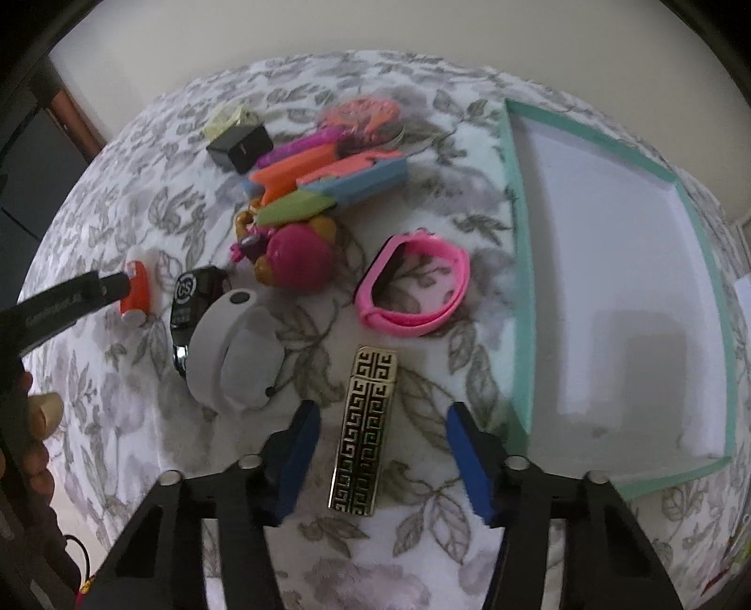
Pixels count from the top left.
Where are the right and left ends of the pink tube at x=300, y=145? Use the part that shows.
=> x=345, y=129 and x=255, y=165
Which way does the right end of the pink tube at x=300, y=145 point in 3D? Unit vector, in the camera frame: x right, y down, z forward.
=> x=0.88, y=0.03, z=-0.47
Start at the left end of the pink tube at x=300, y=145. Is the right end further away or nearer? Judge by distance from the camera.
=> nearer
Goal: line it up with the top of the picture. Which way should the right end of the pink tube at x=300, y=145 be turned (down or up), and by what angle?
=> turn it 22° down
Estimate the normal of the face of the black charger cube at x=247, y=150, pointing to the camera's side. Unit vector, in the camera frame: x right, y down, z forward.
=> x=0.80, y=0.46, z=-0.38
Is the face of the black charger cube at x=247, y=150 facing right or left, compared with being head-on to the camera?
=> right
